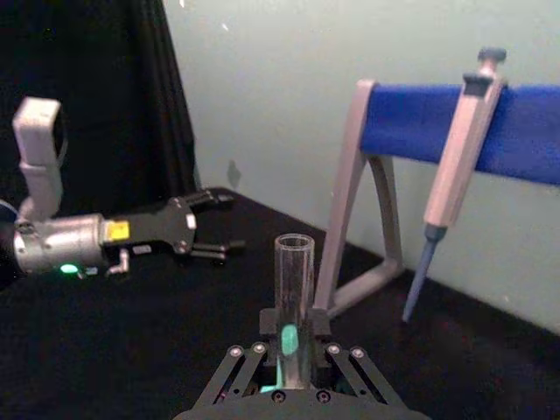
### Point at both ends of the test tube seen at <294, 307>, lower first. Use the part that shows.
<294, 388> and <294, 234>

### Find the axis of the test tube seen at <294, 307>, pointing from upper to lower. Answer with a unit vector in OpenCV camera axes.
x=0.00, y=0.99, z=0.17

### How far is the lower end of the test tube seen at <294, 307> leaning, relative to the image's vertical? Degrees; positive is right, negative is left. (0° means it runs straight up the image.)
0

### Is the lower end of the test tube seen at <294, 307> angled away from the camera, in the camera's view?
Yes.

